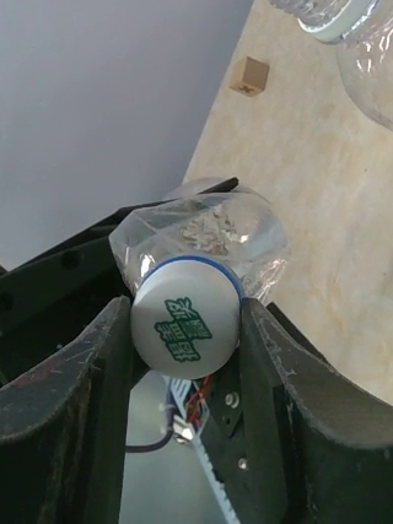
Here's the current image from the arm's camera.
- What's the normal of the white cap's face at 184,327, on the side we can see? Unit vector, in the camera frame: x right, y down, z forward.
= [-0.03, 0.45, -0.89]
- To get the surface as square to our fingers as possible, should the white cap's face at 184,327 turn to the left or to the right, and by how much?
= turn it right by 2 degrees
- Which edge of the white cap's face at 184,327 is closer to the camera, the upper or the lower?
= upper
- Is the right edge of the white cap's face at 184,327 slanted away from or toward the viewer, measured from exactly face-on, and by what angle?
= toward by 4 degrees
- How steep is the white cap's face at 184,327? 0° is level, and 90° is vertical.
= 72 degrees
